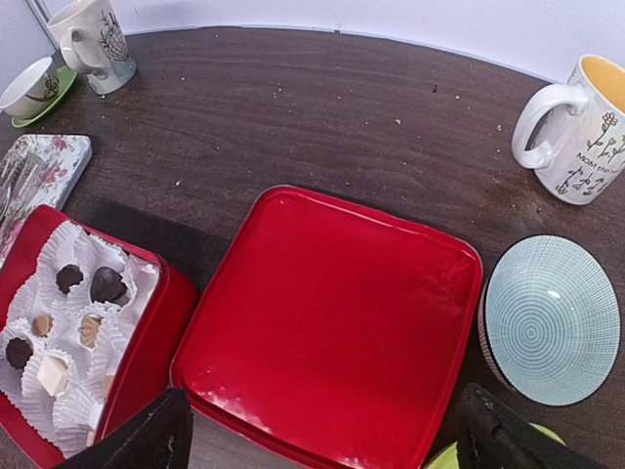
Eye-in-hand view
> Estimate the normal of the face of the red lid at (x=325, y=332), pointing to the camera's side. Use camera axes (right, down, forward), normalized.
x=-0.08, y=-0.44, z=-0.90
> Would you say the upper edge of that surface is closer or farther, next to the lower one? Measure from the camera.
farther
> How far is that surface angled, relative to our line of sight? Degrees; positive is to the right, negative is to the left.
-2
